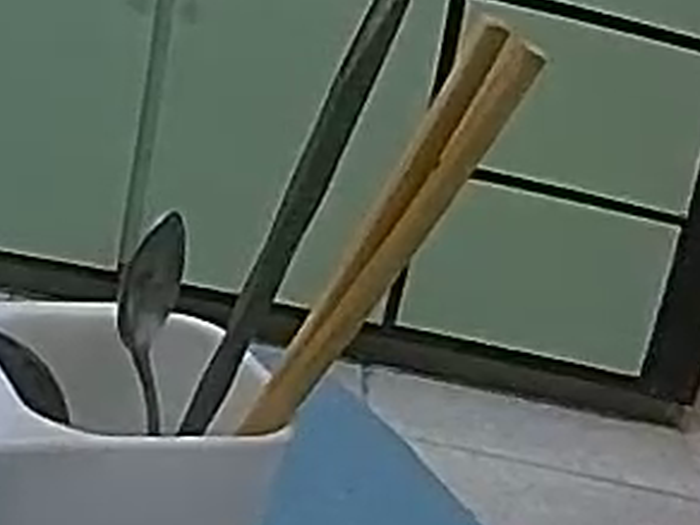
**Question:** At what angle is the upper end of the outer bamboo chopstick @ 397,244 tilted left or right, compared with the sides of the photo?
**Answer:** Right by 36°

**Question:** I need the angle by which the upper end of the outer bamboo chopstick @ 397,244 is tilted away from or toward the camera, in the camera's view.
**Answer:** Toward by 21°

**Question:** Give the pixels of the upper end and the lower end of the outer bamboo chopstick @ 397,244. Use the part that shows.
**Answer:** 536,48 and 250,436

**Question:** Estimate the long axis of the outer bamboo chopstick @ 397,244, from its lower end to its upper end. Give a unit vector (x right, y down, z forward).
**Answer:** (0.56, -0.73, -0.38)

